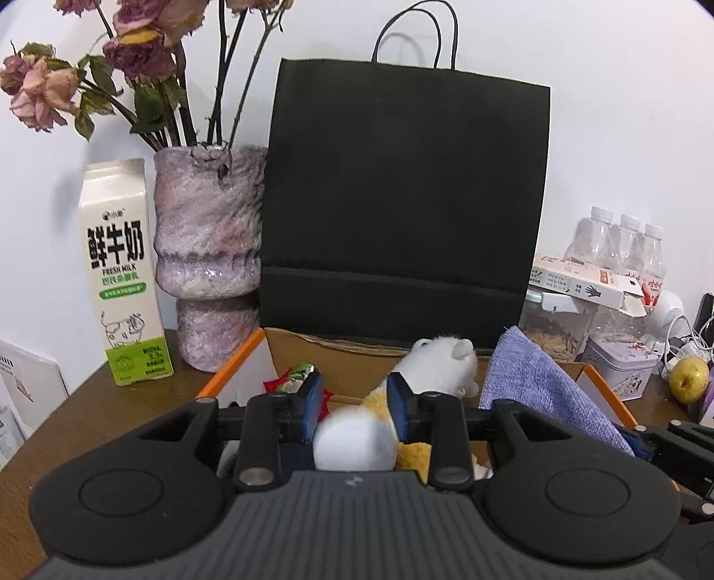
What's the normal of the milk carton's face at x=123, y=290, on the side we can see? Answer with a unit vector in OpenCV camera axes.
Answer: [0.59, 0.30, -0.76]
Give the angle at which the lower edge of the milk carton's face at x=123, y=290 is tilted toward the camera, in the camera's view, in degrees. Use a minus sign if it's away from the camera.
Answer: -17
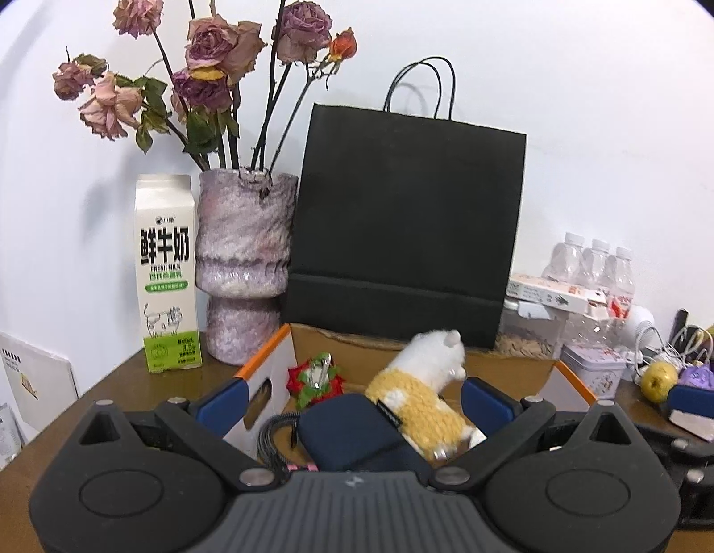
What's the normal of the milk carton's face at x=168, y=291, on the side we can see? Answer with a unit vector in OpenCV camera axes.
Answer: [0.59, 0.21, -0.78]
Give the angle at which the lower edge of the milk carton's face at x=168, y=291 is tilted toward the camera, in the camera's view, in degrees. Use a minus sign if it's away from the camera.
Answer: -14
